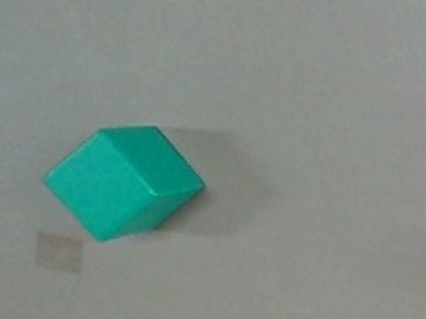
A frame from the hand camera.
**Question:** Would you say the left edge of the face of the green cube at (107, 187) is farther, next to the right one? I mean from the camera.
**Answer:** Yes.

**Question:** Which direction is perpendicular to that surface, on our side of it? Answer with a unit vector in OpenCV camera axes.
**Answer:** (-0.48, 0.11, -0.87)

